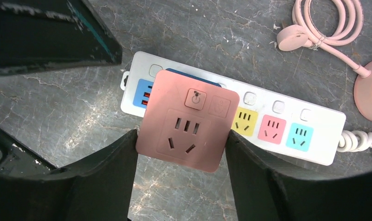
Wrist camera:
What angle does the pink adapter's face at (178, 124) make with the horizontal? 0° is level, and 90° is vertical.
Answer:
2 deg.
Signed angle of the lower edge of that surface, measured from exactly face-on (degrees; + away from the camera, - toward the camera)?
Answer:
8
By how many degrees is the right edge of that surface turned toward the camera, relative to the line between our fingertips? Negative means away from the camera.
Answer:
-3
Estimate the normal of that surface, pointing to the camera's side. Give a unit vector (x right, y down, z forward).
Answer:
x=0.07, y=0.06, z=-1.00
